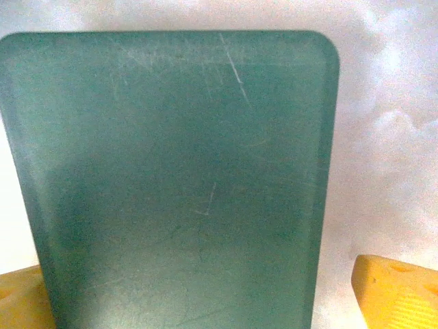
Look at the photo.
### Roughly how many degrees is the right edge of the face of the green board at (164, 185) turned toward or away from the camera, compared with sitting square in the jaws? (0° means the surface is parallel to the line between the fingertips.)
away by 5°

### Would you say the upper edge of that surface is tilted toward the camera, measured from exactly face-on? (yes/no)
yes

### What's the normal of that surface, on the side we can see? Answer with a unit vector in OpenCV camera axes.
[0.09, 0.28, -0.96]

